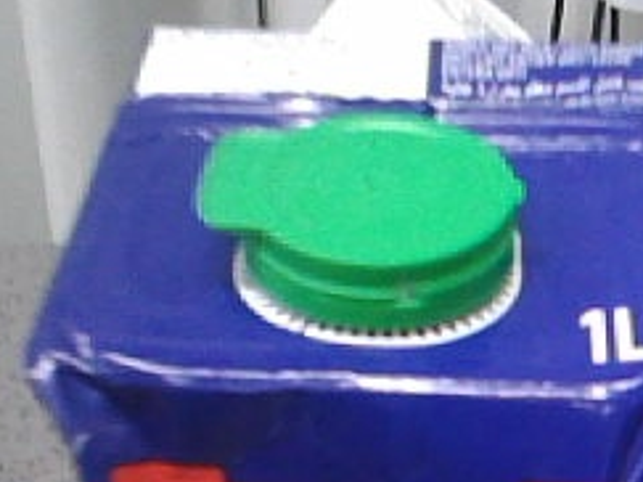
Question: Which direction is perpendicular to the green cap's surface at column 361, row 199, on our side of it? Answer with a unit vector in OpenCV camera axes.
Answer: x=-0.05, y=-0.85, z=-0.52

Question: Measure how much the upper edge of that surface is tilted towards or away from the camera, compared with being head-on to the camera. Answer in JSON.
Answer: {"direction": "away", "degrees": 60}

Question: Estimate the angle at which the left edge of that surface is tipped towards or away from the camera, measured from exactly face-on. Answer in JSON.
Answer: {"direction": "away", "degrees": 4}

